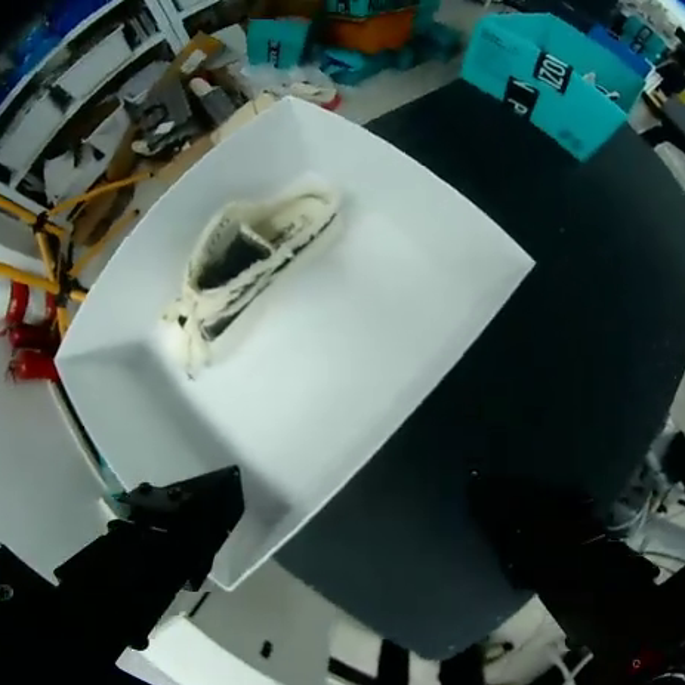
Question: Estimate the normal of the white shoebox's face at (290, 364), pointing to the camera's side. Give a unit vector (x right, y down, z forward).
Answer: (-0.01, -0.12, -0.99)

